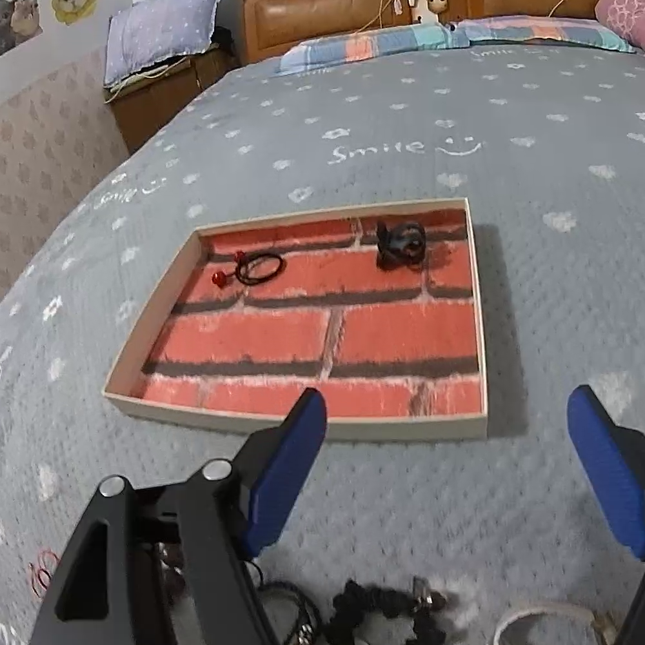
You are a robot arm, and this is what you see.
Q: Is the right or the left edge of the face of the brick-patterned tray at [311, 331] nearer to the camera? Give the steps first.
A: Normal (right, down, forward): (-0.29, -0.64, -0.71)
Result: right
